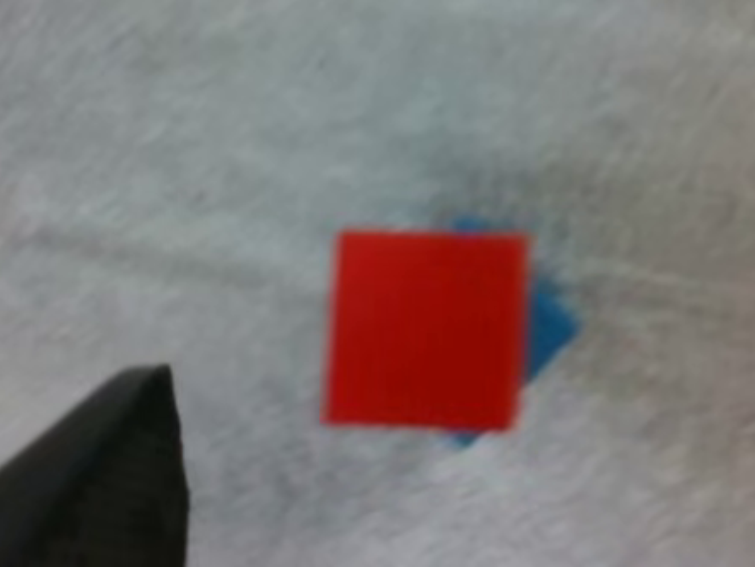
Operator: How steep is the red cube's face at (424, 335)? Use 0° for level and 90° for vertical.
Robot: 3 degrees
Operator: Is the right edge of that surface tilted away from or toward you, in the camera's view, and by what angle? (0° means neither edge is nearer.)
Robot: toward by 4 degrees
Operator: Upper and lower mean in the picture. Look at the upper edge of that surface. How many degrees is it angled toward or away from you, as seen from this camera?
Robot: toward by 9 degrees
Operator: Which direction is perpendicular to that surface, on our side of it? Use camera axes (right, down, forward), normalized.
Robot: [-0.12, 0.10, -0.99]
